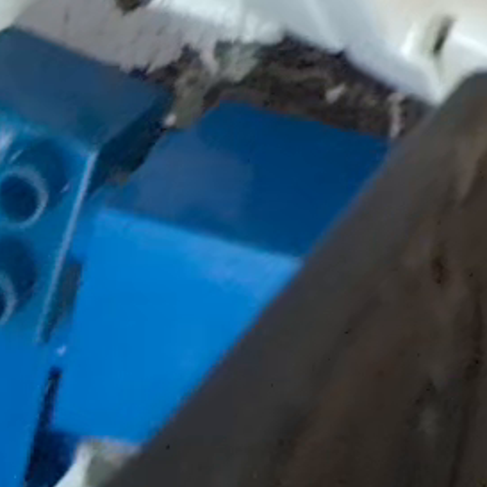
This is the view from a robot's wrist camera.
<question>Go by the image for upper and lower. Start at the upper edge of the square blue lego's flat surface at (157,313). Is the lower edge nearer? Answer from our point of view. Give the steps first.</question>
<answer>Normal (right, down, forward): x=-0.45, y=0.46, z=-0.76
Result: no</answer>
